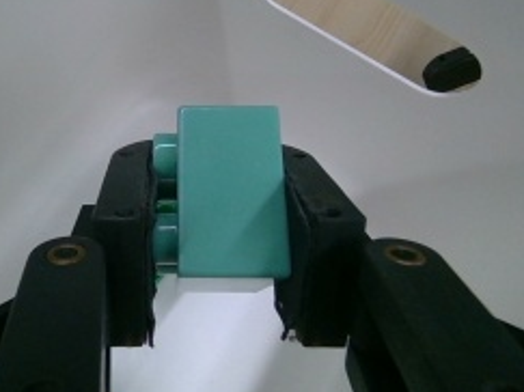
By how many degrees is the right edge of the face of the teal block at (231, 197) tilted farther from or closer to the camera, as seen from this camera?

4 degrees farther

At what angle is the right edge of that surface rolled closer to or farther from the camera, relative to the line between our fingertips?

4 degrees closer

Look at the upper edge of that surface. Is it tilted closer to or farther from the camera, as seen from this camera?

farther

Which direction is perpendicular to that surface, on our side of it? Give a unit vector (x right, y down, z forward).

(0.12, -0.28, -0.95)

